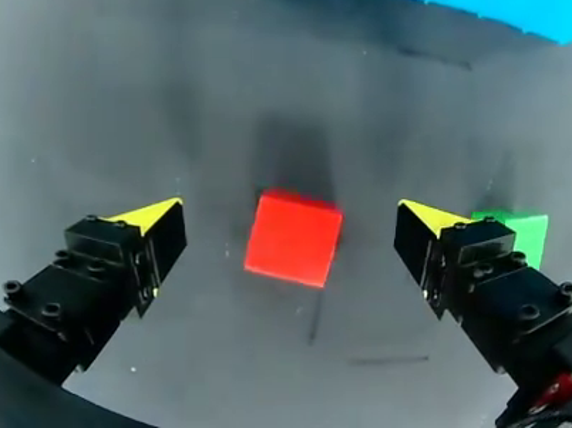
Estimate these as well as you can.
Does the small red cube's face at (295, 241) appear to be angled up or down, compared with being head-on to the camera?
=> Down
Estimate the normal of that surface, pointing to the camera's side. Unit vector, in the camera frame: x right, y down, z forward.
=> [-0.07, 0.16, -0.98]
